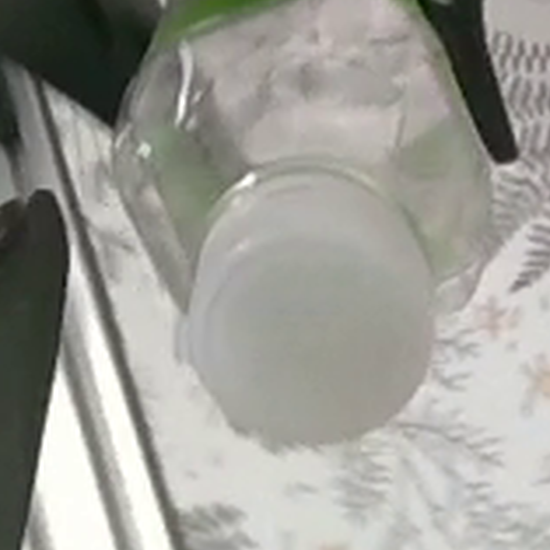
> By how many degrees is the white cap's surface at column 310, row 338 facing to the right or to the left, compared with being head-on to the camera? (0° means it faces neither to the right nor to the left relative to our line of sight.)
4 degrees right
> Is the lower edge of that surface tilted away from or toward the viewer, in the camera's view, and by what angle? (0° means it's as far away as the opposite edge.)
29 degrees away
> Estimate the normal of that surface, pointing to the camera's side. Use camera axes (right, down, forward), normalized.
x=0.04, y=0.44, z=-0.90
